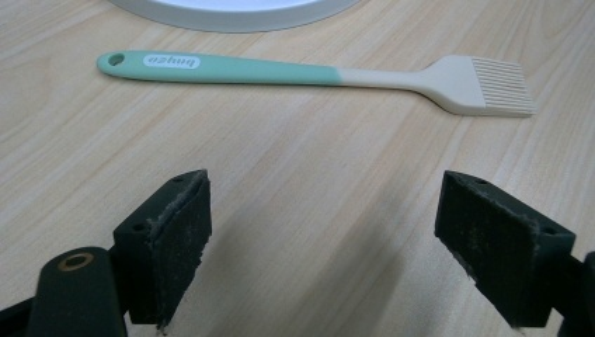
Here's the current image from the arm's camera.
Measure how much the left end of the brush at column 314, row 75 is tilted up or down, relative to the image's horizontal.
4° up
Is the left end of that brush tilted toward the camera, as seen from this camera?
Yes
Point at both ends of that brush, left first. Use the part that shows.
column 97, row 62 and column 540, row 90
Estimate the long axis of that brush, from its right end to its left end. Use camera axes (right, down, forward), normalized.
[-1.00, -0.04, -0.07]
